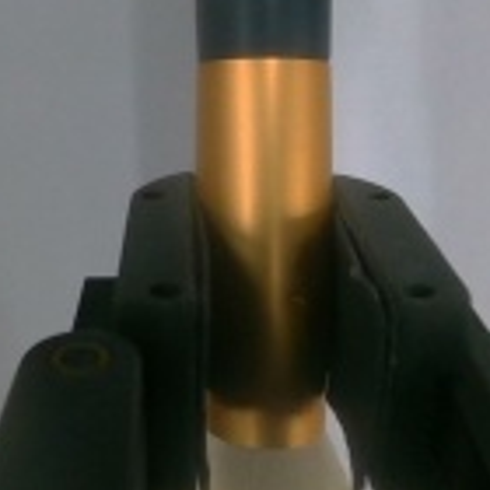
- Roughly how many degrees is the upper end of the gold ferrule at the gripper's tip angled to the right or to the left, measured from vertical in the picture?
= 3° to the left.
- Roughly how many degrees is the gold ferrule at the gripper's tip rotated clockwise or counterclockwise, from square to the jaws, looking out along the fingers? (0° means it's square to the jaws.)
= 4° counterclockwise.
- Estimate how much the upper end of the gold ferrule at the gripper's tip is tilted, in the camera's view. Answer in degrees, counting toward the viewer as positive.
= 15
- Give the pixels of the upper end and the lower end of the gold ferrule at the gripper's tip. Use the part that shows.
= (256, 58) and (277, 446)
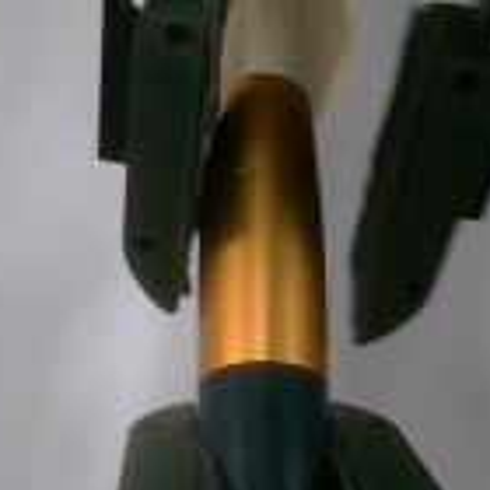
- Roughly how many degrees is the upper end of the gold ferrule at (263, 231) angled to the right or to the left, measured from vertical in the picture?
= 0°.
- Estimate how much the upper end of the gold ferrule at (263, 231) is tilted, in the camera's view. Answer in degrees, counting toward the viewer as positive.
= -34
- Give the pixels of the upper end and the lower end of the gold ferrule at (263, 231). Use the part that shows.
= (263, 75) and (263, 375)
